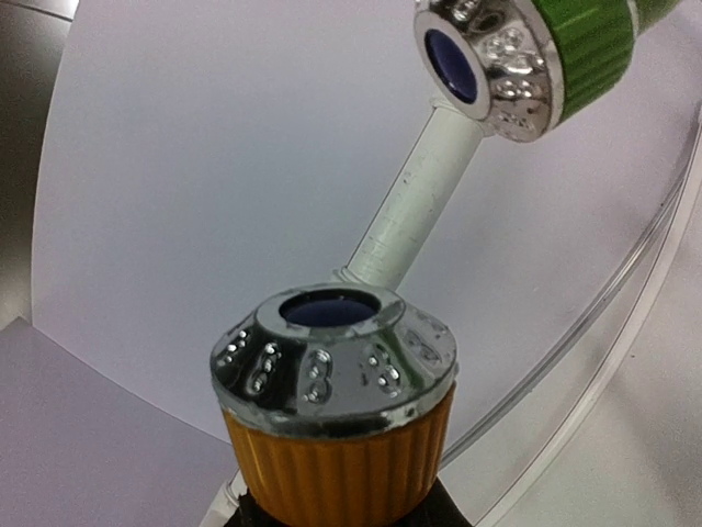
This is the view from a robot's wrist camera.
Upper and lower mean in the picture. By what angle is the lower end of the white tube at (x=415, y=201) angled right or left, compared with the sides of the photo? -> 28 deg left.
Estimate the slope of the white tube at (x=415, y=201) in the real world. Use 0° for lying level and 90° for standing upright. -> 2 deg.
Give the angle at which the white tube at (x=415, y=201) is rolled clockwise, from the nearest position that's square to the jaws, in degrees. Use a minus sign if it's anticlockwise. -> 27
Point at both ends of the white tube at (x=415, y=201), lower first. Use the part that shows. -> (x=365, y=293) and (x=463, y=107)
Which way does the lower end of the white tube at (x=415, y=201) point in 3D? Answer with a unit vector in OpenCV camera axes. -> x=-0.45, y=0.86, z=0.24
